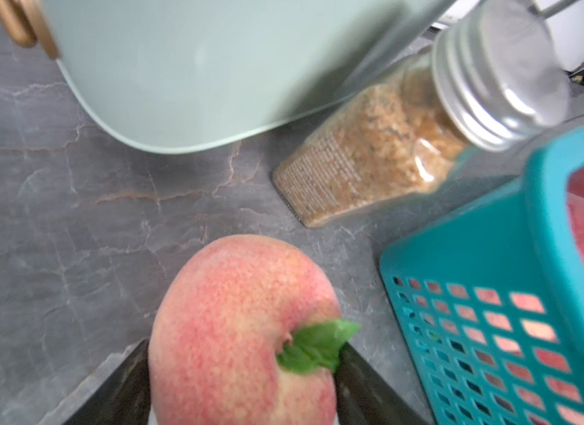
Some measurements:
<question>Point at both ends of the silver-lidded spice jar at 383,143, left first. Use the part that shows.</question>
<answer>286,203 and 556,38</answer>
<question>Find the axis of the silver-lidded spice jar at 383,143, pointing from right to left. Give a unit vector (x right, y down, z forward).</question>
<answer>x=-0.56, y=0.28, z=0.78</answer>
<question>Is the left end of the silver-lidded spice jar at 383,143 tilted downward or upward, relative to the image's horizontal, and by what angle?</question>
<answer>Down by 31°.</answer>
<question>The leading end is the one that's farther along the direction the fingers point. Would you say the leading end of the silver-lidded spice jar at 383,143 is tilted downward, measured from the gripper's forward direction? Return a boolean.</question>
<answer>True</answer>
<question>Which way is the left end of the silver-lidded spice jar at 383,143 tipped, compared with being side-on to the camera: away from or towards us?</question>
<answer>Away.</answer>
